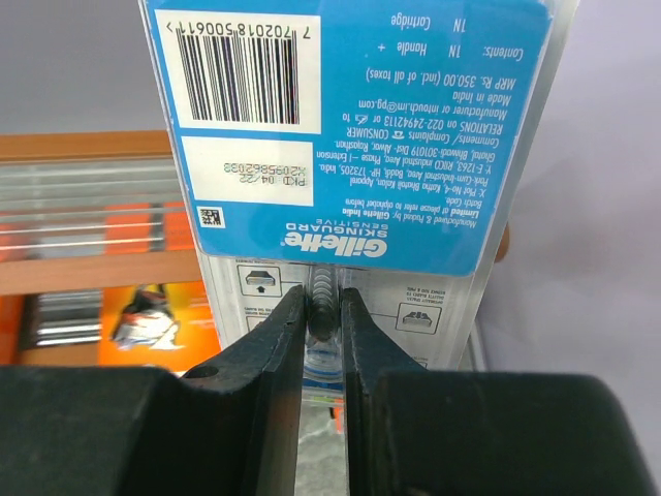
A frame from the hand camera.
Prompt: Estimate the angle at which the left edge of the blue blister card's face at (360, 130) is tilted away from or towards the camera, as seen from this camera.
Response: 0 degrees

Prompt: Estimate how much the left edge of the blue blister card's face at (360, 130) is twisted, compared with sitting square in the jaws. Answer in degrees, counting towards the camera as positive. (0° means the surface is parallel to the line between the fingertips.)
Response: -2

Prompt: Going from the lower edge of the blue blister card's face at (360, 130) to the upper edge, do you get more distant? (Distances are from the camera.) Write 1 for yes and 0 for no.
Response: 0

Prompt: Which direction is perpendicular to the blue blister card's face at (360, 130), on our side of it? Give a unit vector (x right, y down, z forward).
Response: (-0.07, 0.62, -0.78)

